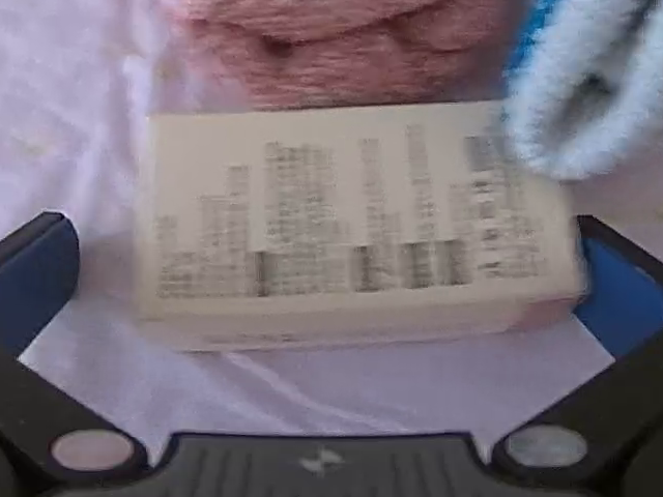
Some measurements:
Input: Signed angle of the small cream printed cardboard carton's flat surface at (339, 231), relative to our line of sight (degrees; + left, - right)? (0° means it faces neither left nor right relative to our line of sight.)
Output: -2
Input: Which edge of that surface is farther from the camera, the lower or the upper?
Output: upper
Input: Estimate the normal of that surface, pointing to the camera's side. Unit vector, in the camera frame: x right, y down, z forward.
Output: [0.03, -0.32, -0.95]
